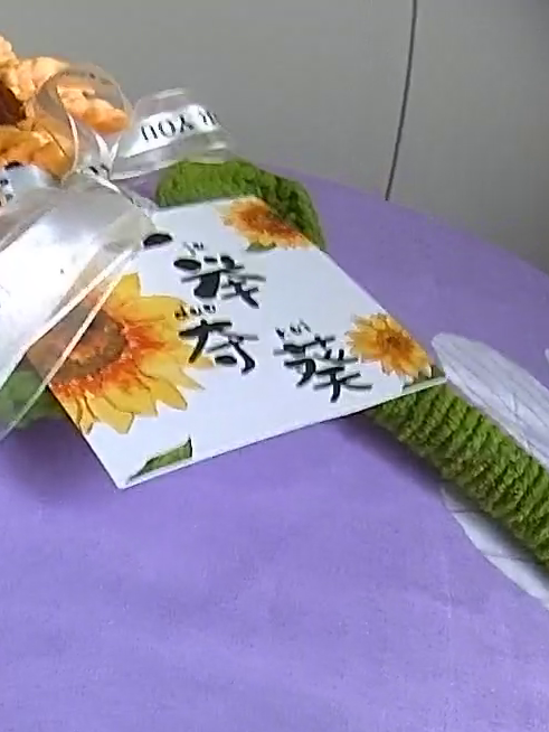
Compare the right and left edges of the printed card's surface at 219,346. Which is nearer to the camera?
left

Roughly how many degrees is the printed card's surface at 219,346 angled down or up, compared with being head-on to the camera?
47° up

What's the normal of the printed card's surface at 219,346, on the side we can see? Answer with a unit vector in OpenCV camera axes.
(0.26, -0.69, -0.67)

